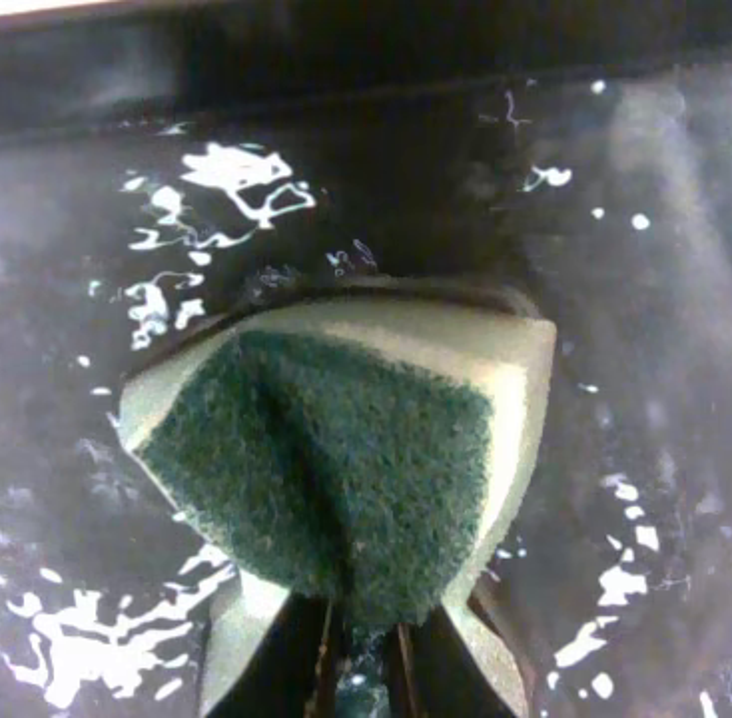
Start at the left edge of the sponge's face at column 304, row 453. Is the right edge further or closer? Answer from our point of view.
Closer.
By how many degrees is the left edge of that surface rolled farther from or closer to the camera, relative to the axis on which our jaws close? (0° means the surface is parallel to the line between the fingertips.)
15 degrees farther.
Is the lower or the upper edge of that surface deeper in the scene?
Lower.
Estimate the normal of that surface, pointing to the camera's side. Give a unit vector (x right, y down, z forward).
x=-0.25, y=0.10, z=-0.96
